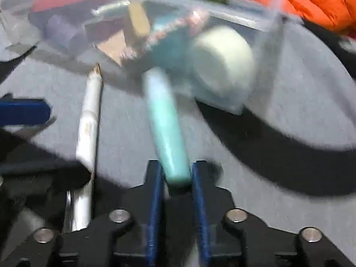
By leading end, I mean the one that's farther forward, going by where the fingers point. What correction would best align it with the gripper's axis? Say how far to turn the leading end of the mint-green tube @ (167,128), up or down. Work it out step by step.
Ends: upper (154,68); lower (180,187)
Axis, lower to upper (right, down, forward): x=-0.21, y=-0.88, z=0.43
Fingers: x=-0.02, y=-0.35, z=0.94
Result: turn it down by 43°
